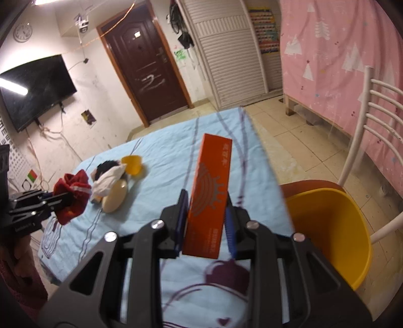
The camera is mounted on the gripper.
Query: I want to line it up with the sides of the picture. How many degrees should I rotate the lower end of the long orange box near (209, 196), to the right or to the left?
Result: turn it to the right by 7°
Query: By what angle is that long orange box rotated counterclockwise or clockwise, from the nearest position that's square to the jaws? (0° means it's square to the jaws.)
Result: clockwise by 9°
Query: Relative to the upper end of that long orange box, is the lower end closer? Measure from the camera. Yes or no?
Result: yes
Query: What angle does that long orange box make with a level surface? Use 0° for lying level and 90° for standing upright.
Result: 20°
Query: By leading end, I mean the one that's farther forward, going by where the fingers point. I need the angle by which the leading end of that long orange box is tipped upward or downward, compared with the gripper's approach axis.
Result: upward by 51°
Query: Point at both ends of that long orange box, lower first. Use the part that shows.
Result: (201, 257) and (216, 134)
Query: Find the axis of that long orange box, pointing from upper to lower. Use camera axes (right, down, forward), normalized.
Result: x=-0.14, y=0.92, z=-0.38
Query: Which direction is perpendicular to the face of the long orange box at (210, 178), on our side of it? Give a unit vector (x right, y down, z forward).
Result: x=0.13, y=-0.40, z=-0.91
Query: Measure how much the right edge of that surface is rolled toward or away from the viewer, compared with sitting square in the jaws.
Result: away from the viewer by 8°
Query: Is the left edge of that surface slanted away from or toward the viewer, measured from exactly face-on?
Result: toward the viewer
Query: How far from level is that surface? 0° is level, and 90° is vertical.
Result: 34°
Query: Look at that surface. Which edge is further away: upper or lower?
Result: the upper edge
